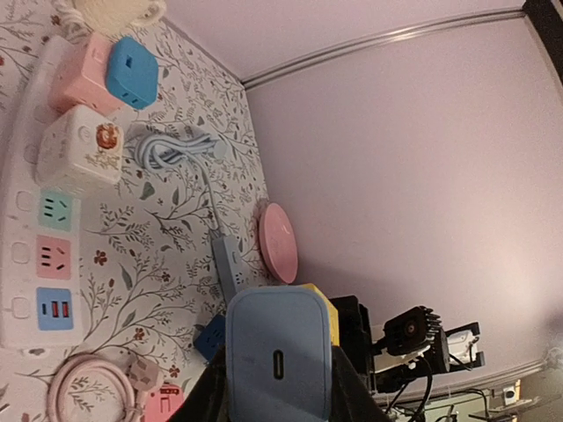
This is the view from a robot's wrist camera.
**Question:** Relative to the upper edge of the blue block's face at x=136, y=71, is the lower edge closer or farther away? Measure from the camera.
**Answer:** Closer.

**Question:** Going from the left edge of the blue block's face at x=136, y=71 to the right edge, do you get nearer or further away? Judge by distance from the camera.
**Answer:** Further away.

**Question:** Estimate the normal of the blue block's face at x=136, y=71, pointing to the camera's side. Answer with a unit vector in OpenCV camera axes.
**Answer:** [0.92, -0.20, -0.34]

